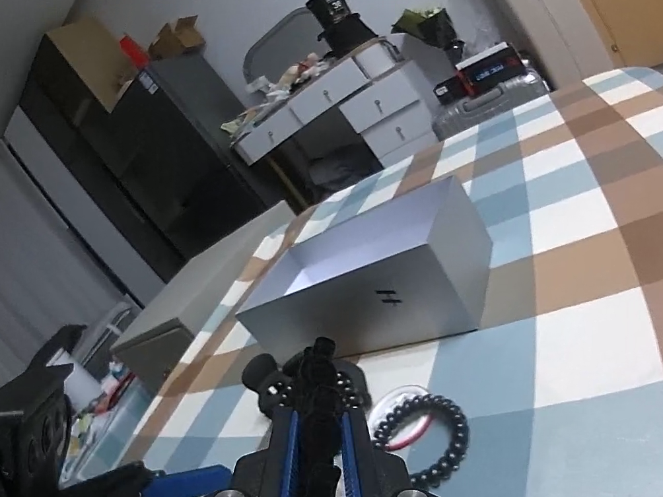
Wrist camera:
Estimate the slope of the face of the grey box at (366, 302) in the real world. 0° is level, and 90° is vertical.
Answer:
89 deg
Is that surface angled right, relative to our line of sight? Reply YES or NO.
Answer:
NO
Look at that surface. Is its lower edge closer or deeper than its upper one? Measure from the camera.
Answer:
Deeper
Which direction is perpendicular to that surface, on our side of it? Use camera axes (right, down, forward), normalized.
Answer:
x=-0.39, y=0.55, z=-0.74
